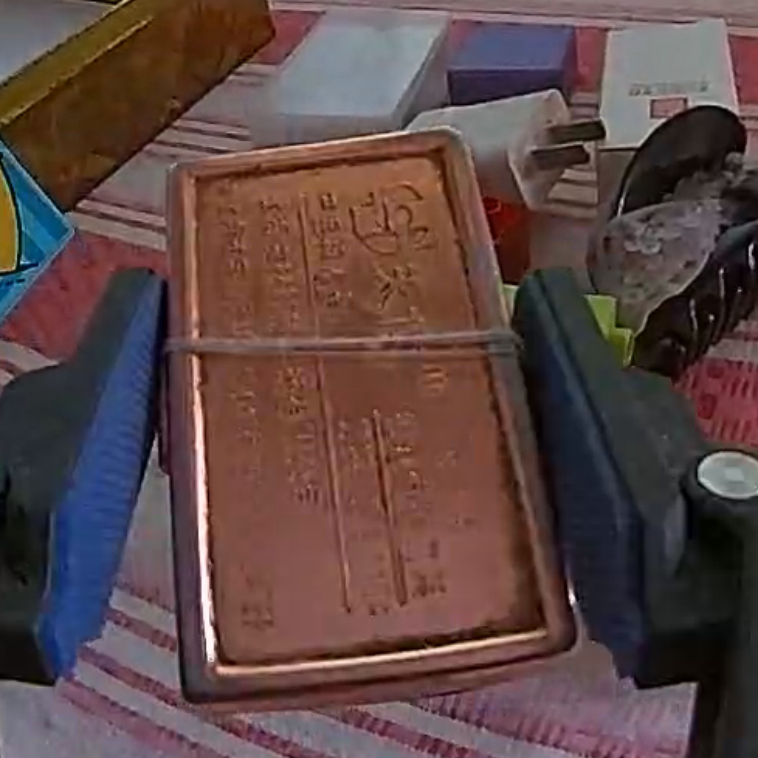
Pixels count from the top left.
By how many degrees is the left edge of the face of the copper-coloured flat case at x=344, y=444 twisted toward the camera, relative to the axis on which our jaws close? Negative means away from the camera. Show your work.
Normal (right, down, forward): x=-0.03, y=-0.43, z=-0.90
Line between the fingertips: x=1.00, y=-0.01, z=0.05
Result: -4
